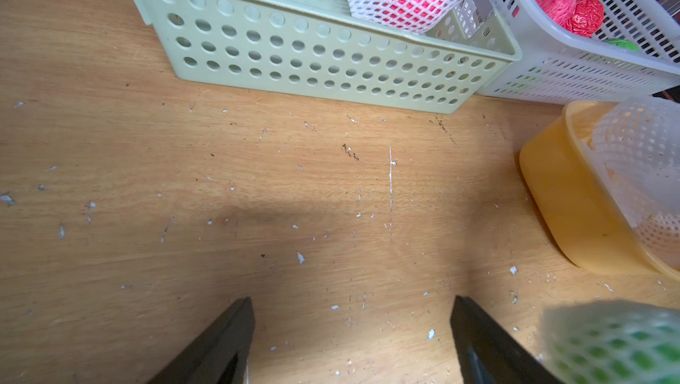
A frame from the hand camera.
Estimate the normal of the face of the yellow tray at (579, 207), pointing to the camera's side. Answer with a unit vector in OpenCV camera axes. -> [-0.97, 0.17, -0.18]
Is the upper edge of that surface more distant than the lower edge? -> Nope
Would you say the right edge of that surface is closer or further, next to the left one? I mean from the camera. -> Closer
